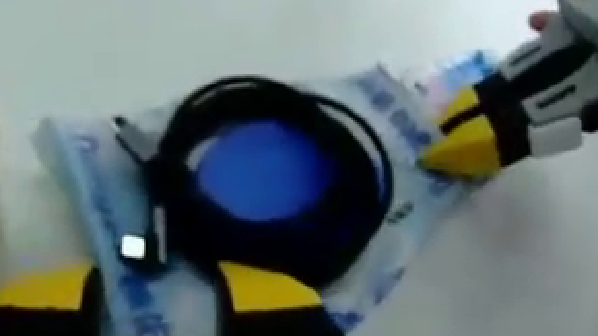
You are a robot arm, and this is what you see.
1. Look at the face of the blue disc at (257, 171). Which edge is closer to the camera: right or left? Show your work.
Normal (right, down, forward): (0.41, -0.56, -0.72)
Result: left
